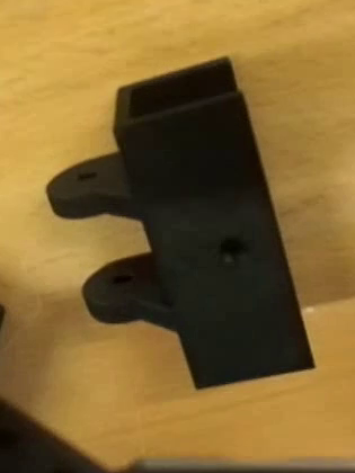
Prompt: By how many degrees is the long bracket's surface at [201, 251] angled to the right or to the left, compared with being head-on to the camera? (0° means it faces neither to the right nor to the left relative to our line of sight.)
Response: 3 deg to the left

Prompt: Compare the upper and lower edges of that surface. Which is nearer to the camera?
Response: the upper edge

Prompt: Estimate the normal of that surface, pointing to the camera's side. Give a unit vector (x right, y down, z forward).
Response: [-0.07, 0.45, -0.89]

